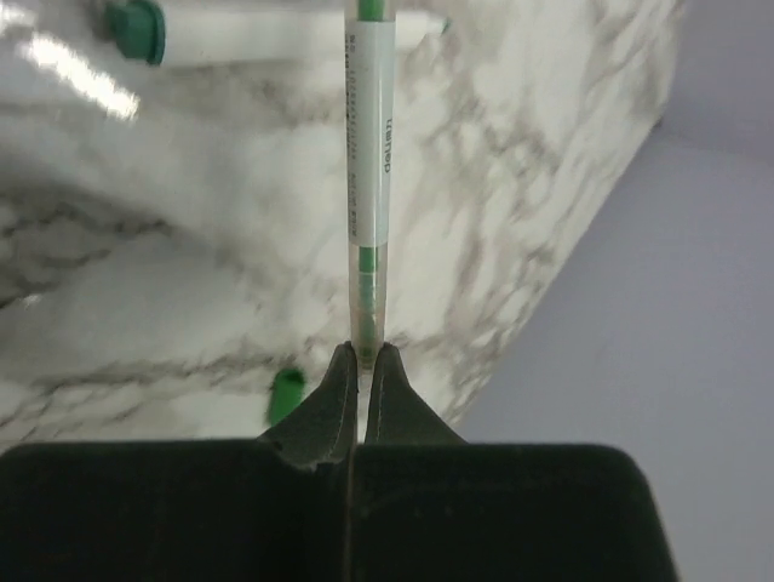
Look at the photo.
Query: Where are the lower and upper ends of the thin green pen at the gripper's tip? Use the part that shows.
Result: (368, 370) and (373, 0)
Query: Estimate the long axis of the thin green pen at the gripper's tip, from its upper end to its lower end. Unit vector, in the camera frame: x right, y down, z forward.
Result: [-0.03, 0.85, 0.53]
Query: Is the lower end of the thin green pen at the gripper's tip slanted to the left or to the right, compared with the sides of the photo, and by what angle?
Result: left by 1°
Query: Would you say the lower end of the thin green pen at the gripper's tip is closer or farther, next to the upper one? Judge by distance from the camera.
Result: farther
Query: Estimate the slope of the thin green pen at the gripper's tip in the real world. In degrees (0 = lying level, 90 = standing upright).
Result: 7°
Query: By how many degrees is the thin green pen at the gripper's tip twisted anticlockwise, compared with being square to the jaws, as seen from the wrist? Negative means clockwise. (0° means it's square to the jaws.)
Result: -3
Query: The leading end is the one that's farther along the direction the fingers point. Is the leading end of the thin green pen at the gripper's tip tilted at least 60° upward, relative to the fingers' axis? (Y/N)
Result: Y
